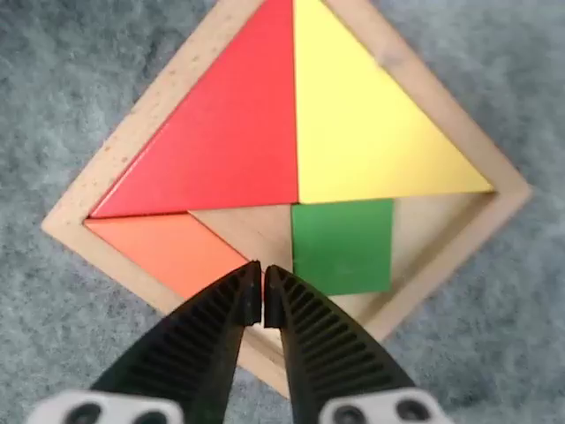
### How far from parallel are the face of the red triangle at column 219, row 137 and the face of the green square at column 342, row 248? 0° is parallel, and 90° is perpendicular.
2 degrees.

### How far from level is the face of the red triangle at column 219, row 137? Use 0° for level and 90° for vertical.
1 degree.

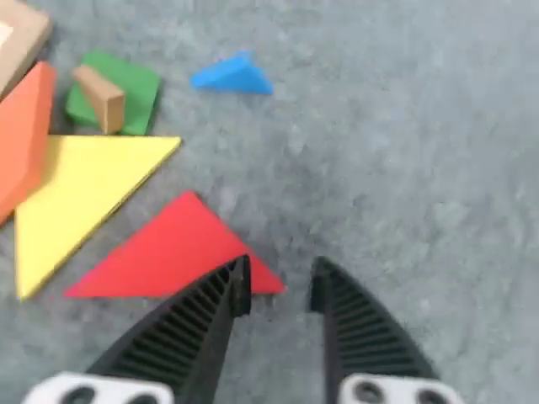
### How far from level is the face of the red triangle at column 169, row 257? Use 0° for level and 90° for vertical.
2 degrees.

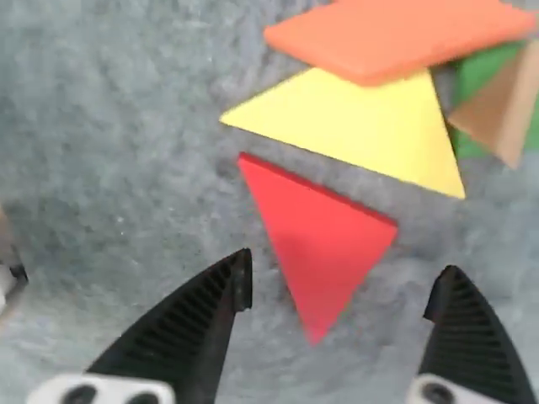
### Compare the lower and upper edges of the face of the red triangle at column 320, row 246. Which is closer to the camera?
The upper edge.

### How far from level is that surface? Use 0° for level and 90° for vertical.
2 degrees.

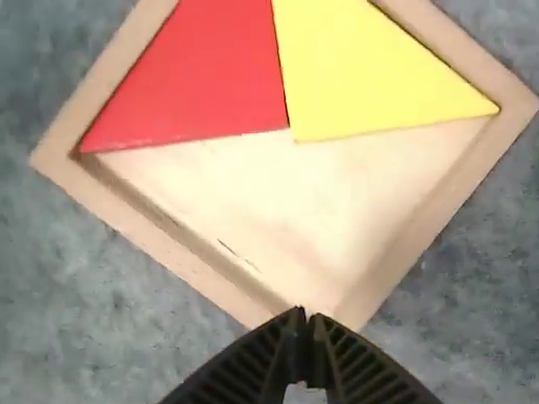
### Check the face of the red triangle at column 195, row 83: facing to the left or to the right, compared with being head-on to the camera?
To the left.

